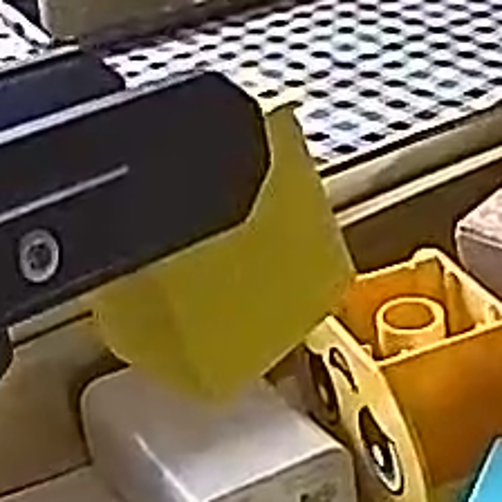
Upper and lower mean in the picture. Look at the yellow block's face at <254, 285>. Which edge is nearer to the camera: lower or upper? upper
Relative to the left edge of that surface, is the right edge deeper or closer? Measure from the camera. deeper
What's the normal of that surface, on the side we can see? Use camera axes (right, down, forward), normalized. (0.55, 0.25, -0.80)
